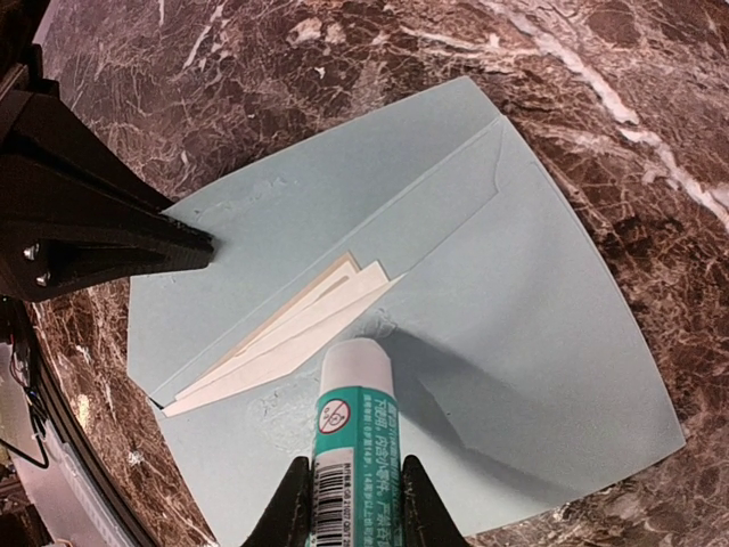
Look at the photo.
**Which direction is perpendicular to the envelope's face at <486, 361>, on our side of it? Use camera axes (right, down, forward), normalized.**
[-0.45, 0.05, -0.89]

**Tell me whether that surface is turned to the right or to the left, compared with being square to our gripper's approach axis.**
To the left.

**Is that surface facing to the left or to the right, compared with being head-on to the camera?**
To the left.

